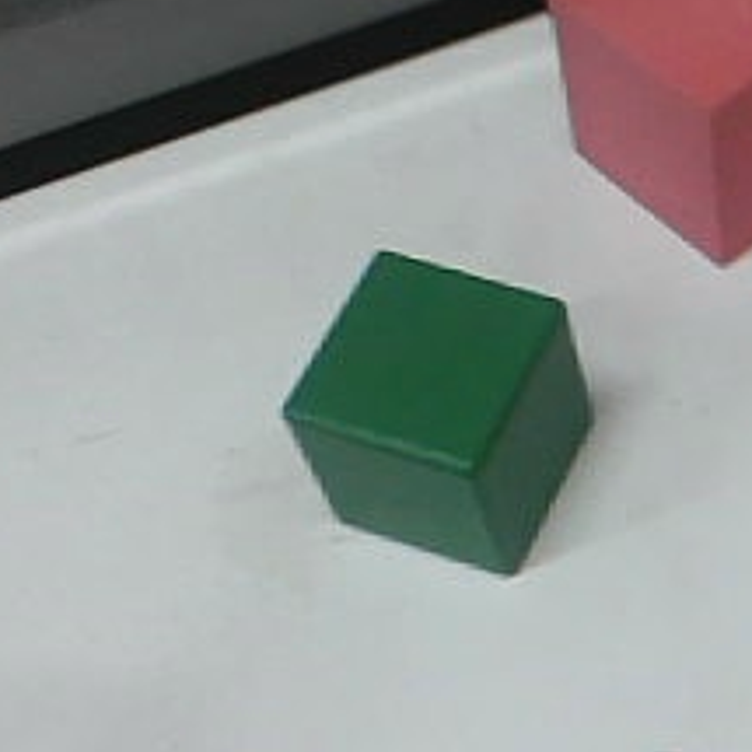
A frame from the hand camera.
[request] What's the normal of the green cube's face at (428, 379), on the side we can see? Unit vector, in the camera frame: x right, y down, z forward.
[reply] [-0.24, -0.53, -0.82]
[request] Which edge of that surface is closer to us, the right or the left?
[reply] Right
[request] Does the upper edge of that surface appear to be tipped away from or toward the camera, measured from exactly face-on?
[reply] Away
